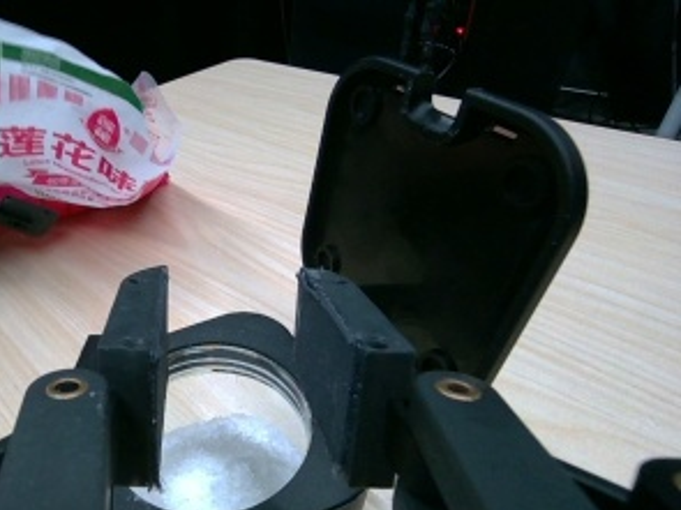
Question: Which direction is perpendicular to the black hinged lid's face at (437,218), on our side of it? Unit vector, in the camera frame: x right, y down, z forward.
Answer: (-0.83, 0.17, -0.54)

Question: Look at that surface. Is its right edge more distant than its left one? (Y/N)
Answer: N

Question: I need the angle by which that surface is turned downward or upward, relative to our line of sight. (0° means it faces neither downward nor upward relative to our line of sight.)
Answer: 11 degrees down.

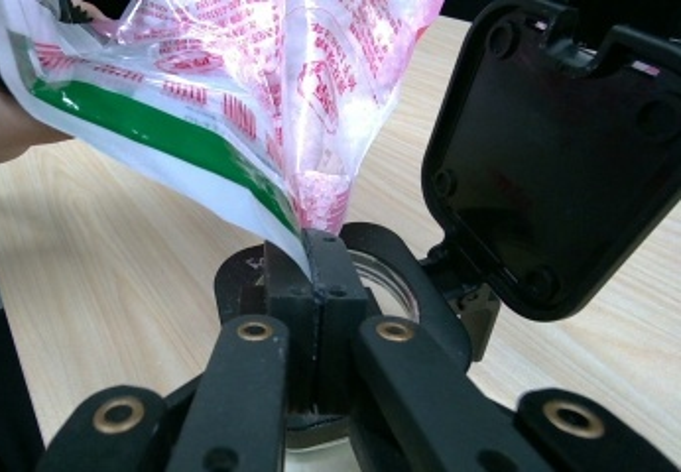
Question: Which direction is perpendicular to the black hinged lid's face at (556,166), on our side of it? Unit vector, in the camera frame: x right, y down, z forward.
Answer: (-0.93, 0.13, -0.35)

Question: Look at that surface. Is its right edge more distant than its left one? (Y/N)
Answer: N

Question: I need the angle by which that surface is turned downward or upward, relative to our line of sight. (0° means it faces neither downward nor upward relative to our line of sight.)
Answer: 5 degrees down.

